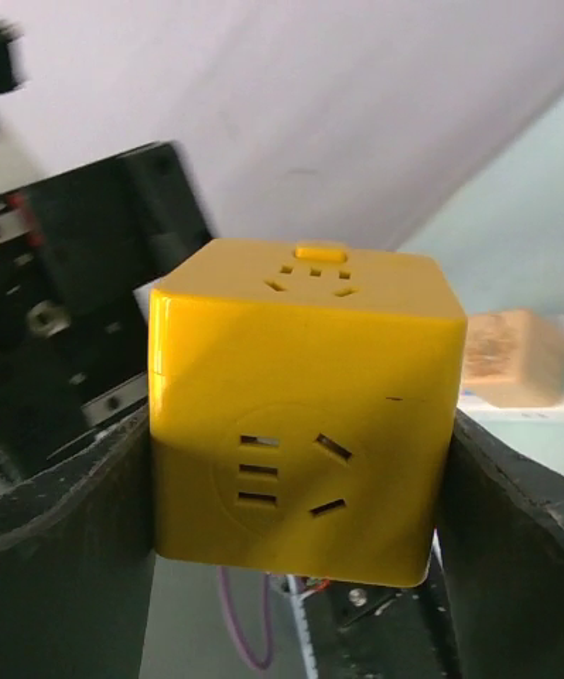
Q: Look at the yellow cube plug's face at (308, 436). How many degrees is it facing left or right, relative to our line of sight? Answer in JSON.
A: {"direction": "left", "degrees": 5}
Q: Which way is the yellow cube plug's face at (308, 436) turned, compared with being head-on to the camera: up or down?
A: down
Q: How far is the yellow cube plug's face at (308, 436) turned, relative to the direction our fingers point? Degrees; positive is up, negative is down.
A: 35
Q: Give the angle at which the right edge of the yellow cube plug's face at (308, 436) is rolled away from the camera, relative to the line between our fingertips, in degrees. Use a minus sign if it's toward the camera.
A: -5
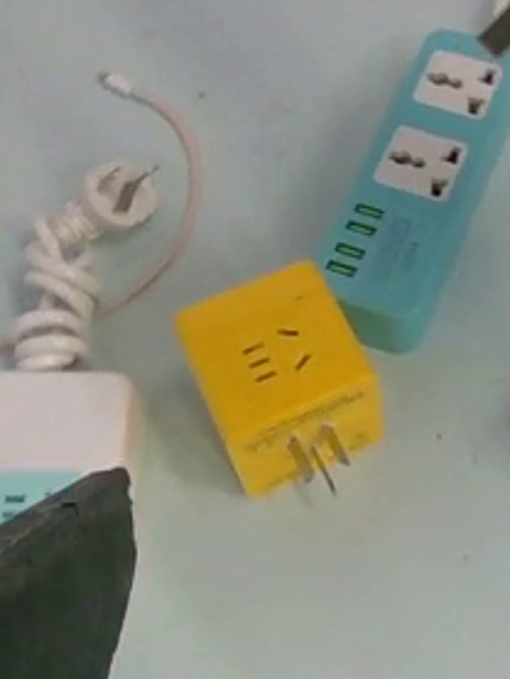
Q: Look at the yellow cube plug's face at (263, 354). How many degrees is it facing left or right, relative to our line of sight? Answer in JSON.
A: {"direction": "left", "degrees": 8}
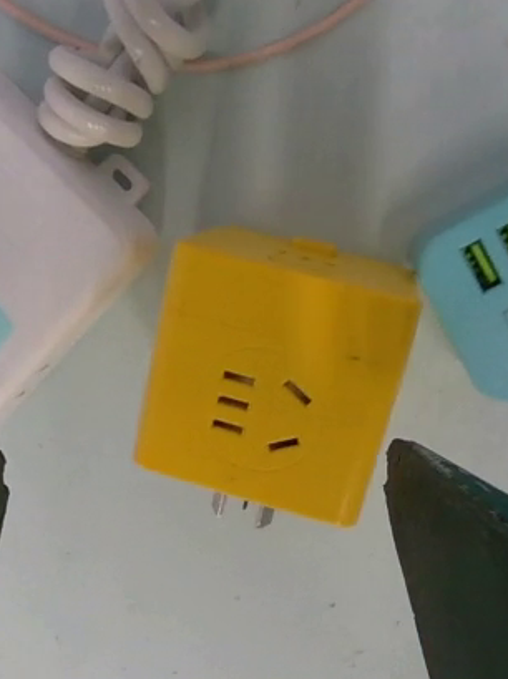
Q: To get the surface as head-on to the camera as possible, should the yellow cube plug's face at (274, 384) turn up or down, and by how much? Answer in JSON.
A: {"turn": "up", "degrees": 16}
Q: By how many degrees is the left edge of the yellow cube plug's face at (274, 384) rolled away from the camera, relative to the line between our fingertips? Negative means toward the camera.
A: 12
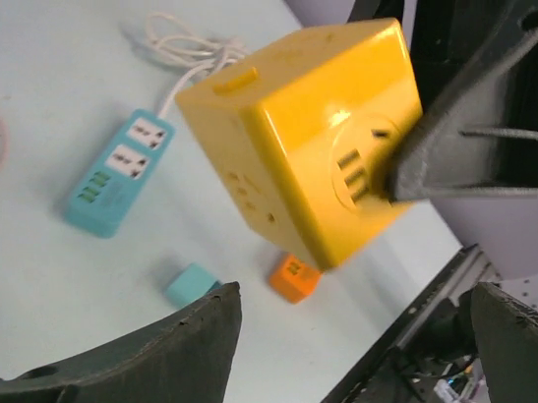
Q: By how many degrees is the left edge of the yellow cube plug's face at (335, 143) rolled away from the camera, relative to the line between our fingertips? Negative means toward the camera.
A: -37
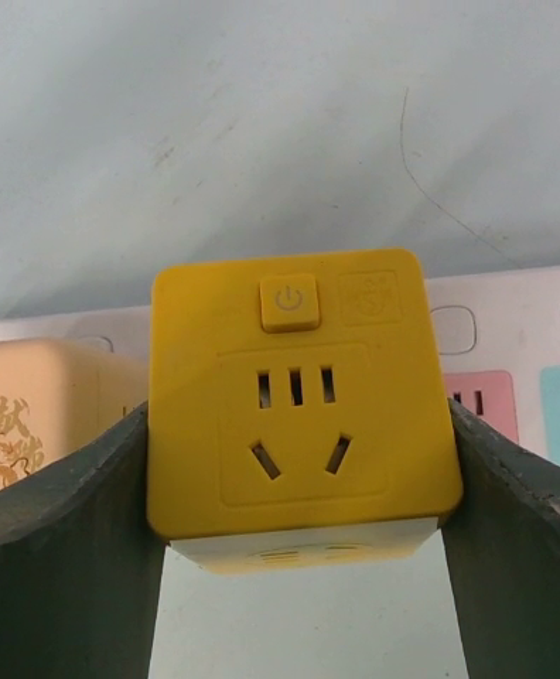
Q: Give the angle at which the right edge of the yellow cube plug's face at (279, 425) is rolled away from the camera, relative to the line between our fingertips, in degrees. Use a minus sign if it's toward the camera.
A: -2
